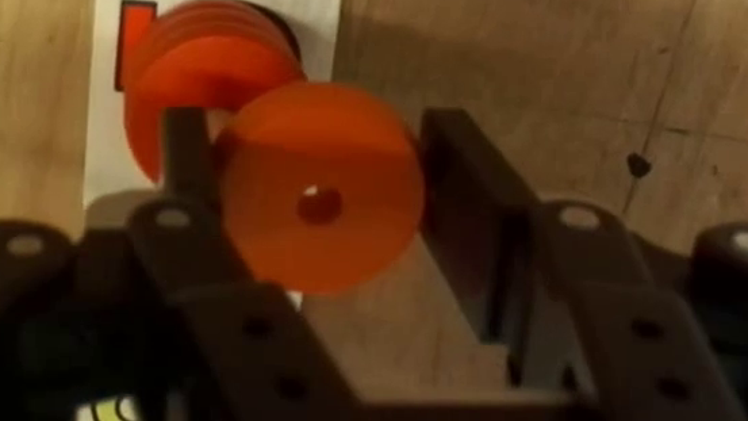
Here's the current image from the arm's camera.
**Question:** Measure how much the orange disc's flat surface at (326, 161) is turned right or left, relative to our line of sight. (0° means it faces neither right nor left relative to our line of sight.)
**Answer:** 10° right.

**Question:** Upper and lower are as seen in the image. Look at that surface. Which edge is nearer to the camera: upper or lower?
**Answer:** Upper.

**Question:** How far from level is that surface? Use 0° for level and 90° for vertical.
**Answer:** 4°.

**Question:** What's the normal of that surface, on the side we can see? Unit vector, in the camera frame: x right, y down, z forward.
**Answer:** [0.20, 0.36, -0.91]

